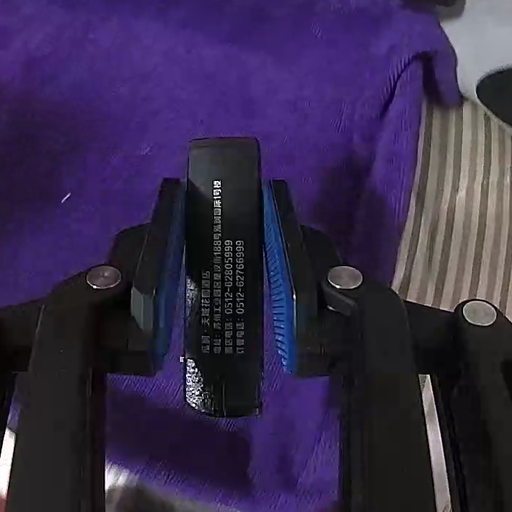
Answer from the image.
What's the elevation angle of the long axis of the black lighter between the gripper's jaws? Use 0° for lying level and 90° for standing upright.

7 degrees

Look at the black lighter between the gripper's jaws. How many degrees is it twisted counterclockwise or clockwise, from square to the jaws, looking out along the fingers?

0 degrees

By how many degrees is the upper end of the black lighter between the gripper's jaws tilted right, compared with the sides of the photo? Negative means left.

0

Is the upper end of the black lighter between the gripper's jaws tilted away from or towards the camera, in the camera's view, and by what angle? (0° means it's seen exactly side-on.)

1 degree away

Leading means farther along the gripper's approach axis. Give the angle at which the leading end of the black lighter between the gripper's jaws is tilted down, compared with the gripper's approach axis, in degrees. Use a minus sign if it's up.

-48

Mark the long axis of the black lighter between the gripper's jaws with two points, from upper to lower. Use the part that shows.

224,137 and 225,418

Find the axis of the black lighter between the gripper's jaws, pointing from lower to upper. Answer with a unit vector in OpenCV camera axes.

[-0.02, -1.00, 0.07]

